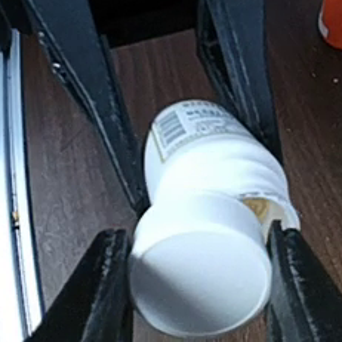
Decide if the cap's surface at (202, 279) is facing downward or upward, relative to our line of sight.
down
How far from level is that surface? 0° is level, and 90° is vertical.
40 degrees
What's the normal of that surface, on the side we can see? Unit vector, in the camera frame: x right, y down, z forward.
x=-0.01, y=0.36, z=-0.93
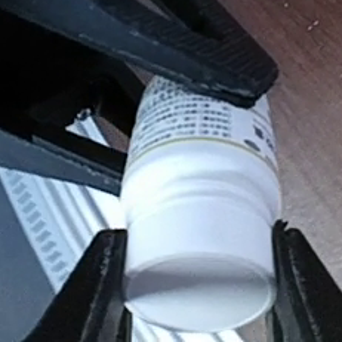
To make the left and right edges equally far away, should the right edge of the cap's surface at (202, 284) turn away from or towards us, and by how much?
0 degrees
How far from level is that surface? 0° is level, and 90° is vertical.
46 degrees
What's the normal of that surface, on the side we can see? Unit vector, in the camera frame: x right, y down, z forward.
x=-0.05, y=0.59, z=-0.80
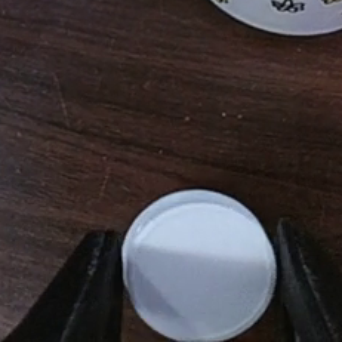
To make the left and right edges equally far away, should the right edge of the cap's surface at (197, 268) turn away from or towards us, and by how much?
turn it 1 degree away from us
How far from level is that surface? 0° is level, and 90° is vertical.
6 degrees
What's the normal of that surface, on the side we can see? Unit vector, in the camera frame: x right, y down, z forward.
x=-0.07, y=-0.08, z=-0.99
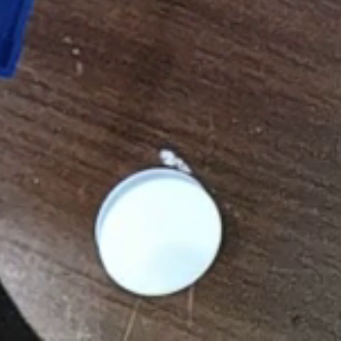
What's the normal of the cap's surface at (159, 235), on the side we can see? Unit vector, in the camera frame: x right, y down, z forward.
x=0.12, y=0.15, z=-0.98
